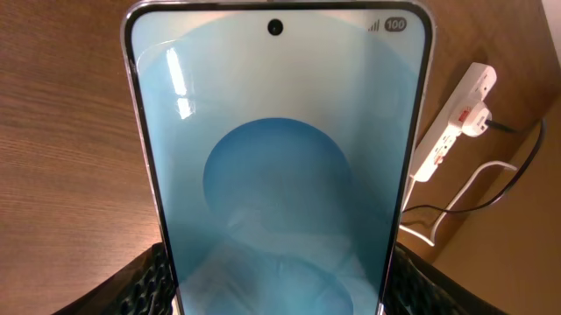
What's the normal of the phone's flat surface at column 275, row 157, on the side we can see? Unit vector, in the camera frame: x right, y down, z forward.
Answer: (-0.02, 0.36, -0.93)
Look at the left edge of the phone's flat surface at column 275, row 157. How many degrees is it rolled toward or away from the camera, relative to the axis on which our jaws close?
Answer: 1 deg away from the camera
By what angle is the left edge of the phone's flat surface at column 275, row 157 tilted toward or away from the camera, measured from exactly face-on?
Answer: 2 deg away from the camera
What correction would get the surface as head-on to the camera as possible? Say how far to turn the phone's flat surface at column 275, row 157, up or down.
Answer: turn it 21 deg up
